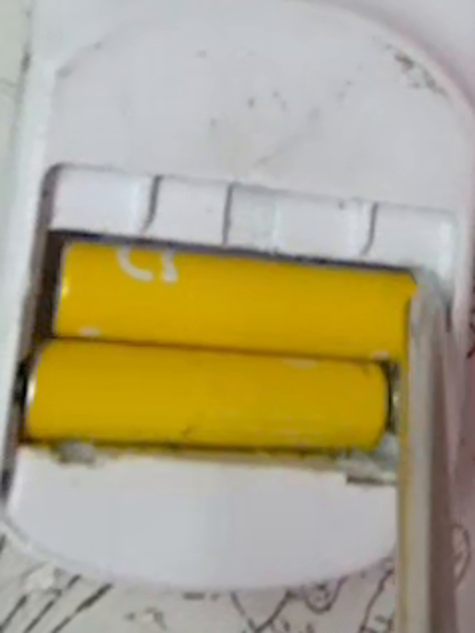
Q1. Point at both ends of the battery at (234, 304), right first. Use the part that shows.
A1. (411, 322) and (53, 287)

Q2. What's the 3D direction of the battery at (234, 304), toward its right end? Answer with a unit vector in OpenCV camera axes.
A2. x=0.97, y=0.10, z=0.22

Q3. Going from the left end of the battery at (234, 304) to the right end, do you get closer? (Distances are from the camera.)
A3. No

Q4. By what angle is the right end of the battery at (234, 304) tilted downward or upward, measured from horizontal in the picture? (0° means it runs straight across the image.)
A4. 6 degrees down

